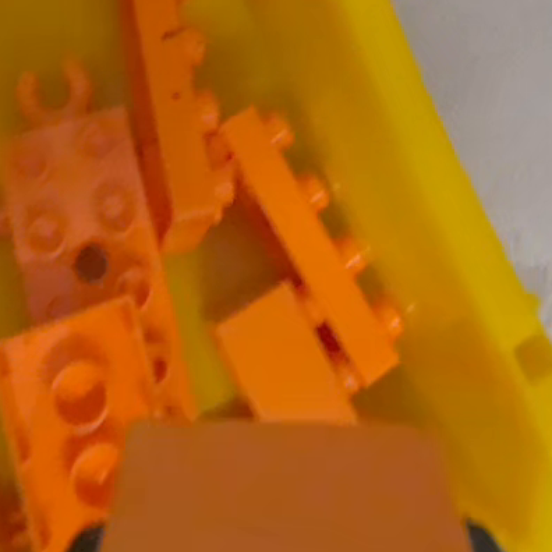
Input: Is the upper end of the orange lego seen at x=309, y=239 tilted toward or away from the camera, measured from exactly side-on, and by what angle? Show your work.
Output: Ends: upper x=235, y=113; lower x=386, y=373
Axis, lower to upper (right, down, forward): x=-0.53, y=-0.84, z=-0.10
Result: toward by 5 deg
